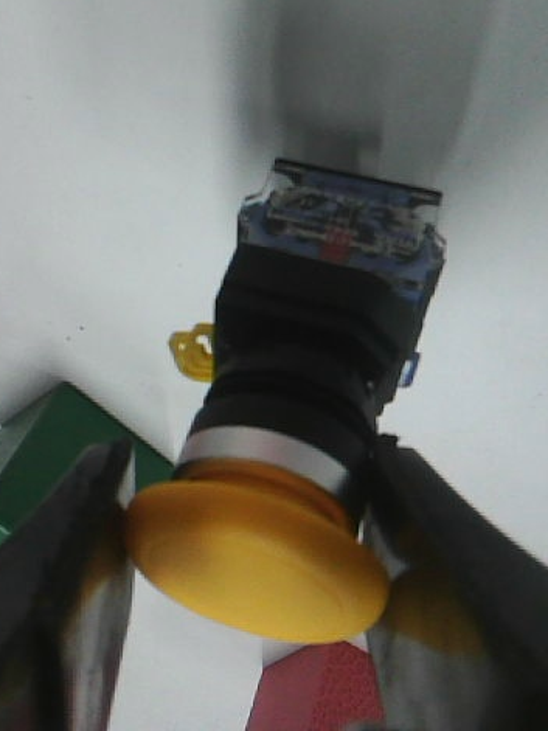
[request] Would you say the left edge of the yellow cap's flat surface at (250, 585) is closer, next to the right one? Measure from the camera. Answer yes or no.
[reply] No
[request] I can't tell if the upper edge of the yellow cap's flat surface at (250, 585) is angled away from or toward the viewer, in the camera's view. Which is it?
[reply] Toward
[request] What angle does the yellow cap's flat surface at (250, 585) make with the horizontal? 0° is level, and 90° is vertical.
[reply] 2°
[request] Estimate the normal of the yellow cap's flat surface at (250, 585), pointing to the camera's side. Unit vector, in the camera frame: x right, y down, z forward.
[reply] (-0.27, 0.68, -0.68)
